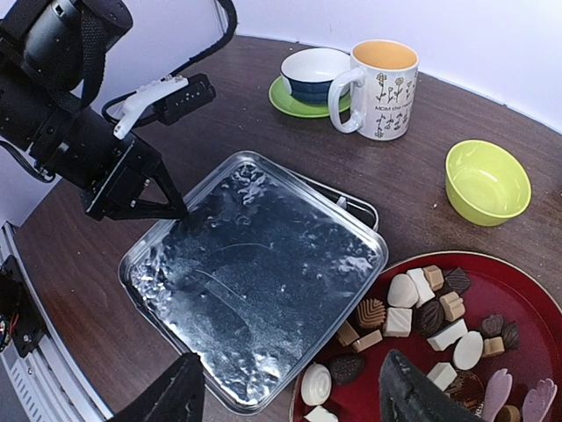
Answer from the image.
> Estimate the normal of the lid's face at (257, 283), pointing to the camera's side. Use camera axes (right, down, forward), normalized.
(-0.10, -0.49, -0.86)
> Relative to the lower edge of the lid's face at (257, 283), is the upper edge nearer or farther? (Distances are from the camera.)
farther
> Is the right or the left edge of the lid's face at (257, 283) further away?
the left edge
